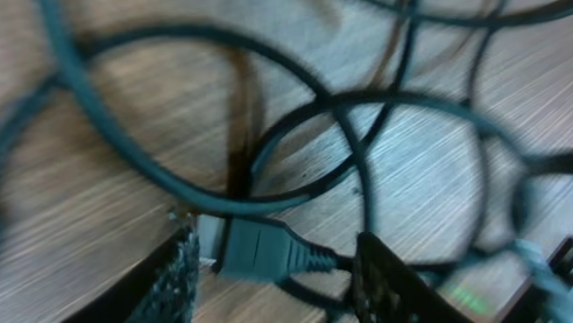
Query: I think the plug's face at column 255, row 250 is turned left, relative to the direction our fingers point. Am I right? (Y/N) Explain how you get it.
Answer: Normal (right, down, forward): [0.32, 0.12, -0.94]
Fingers: [-0.01, -0.55, 0.84]
Result: N
